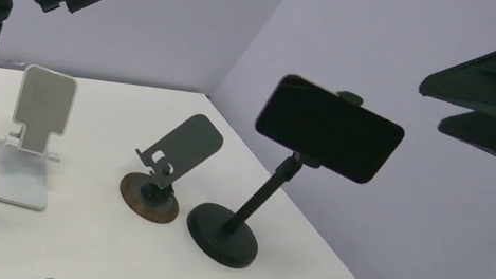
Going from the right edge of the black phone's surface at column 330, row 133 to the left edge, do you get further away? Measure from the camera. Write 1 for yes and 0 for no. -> 0
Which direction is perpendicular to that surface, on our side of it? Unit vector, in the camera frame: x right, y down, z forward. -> [0.13, 0.17, -0.98]
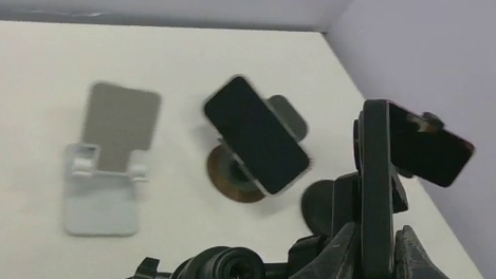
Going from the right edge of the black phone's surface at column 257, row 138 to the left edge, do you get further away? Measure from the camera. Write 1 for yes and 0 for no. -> 1
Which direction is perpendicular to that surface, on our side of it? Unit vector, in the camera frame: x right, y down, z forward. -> [-0.36, -0.06, -0.93]
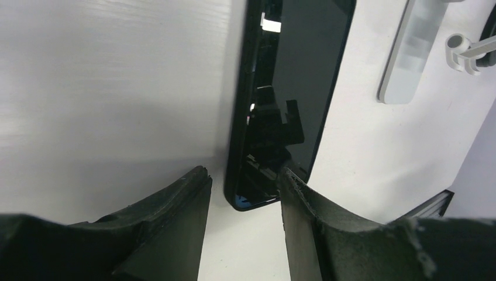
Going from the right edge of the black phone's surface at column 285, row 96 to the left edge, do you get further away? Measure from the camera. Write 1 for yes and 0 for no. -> 0
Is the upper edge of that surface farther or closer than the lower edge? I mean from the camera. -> closer
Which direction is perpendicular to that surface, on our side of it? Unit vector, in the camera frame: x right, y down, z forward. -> [0.57, 0.37, -0.73]
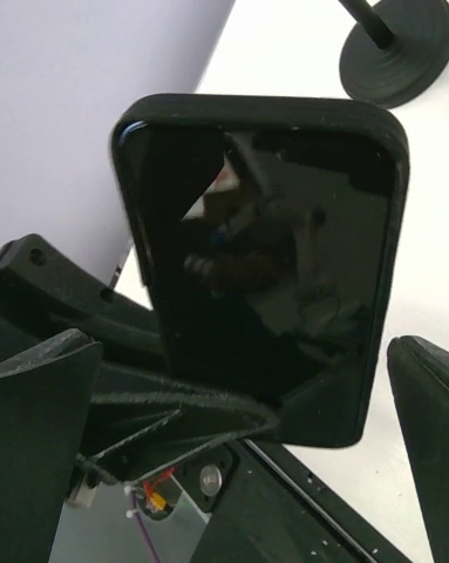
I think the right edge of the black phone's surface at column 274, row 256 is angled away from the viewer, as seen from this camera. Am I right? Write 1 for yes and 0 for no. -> 0
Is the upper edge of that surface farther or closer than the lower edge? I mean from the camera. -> closer
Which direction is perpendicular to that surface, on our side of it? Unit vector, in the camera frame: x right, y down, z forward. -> [-0.21, 0.68, -0.70]
